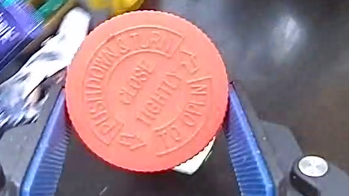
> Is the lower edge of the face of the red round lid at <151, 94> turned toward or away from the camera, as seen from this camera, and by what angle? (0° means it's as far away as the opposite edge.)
6 deg toward.
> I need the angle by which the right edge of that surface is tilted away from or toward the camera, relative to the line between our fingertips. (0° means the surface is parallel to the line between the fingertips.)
1 deg toward.
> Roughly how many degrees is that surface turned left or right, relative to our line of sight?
0 deg.
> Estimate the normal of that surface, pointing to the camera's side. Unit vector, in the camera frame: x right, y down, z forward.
(0.05, -0.10, -0.99)
